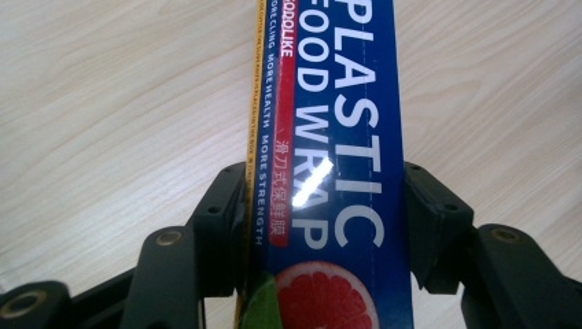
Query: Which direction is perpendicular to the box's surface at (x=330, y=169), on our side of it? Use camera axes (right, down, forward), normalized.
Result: (0.15, -0.29, -0.95)
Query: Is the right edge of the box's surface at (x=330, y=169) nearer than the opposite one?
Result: No.
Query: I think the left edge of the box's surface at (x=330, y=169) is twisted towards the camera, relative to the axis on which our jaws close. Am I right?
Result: Yes.
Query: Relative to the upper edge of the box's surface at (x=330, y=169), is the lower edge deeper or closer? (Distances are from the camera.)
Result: Closer.
